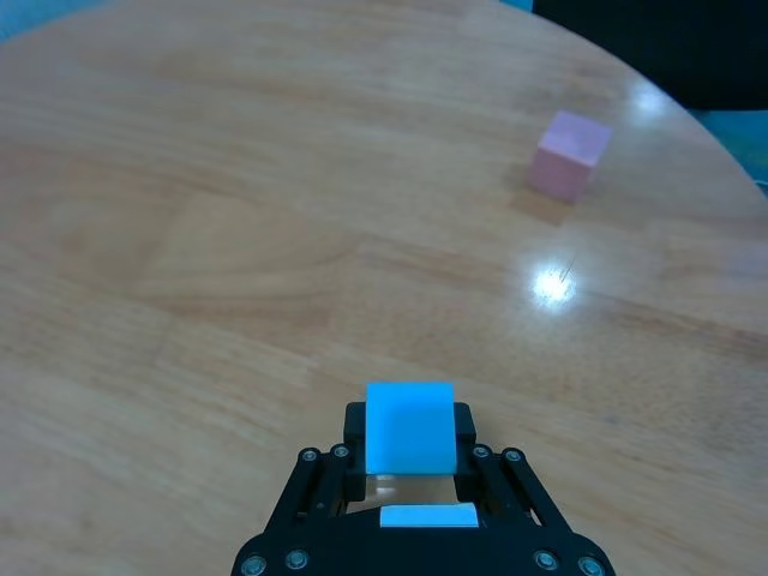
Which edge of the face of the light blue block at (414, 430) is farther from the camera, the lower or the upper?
the upper edge

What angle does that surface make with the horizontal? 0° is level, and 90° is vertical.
3 degrees

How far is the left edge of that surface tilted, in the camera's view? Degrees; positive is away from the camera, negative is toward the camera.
-3

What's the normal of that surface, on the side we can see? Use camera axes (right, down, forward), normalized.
[-0.01, -0.43, -0.90]

